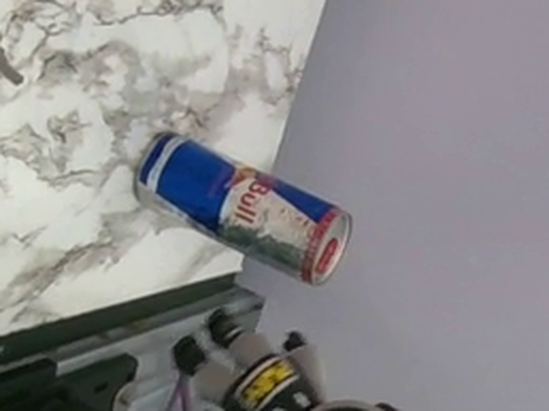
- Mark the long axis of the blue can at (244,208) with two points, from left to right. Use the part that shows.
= (143,158) and (339,256)
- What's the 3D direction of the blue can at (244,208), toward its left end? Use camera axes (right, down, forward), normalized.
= [-0.84, -0.40, 0.37]
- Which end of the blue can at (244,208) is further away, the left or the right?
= Left
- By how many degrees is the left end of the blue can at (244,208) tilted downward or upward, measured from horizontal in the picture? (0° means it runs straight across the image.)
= Up by 27°
